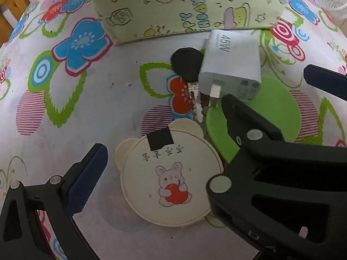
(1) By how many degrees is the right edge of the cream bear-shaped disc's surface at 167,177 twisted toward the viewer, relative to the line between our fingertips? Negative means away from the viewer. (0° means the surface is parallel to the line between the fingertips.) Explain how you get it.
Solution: Normal (right, down, forward): (-0.01, -0.23, -0.97)
Line between the fingertips: (1.00, 0.01, 0.00)
Result: 1
